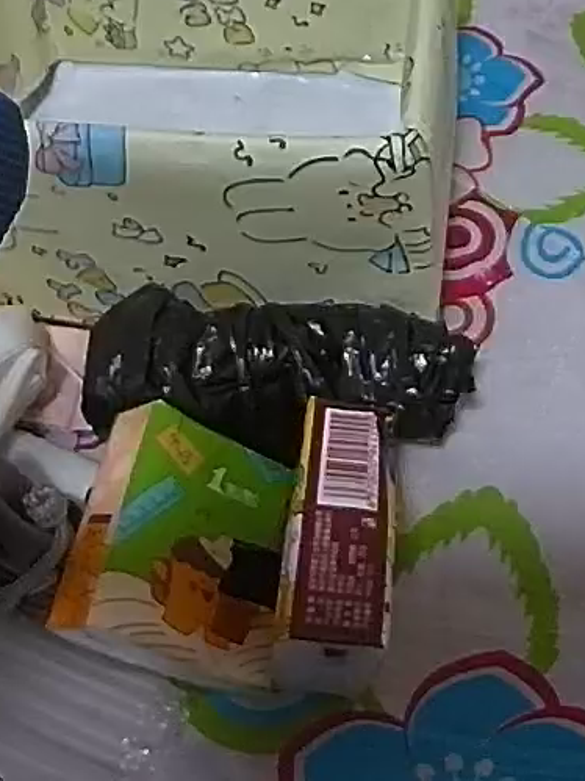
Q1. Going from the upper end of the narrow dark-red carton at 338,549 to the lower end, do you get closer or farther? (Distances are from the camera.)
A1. closer

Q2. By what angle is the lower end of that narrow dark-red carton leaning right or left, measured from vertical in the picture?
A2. 6 degrees left

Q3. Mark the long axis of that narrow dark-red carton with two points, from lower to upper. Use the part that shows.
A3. 324,693 and 352,403

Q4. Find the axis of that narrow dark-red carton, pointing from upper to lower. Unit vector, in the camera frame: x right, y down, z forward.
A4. (-0.13, 0.84, -0.52)

